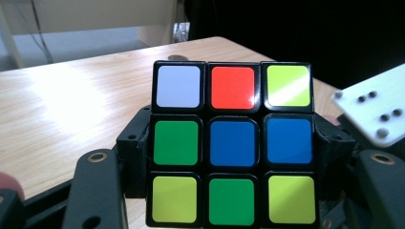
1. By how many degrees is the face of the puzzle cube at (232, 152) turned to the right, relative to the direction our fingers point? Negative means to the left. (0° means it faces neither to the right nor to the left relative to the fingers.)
-4
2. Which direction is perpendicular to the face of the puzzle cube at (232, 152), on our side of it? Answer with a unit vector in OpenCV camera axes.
x=-0.07, y=-0.17, z=-0.98
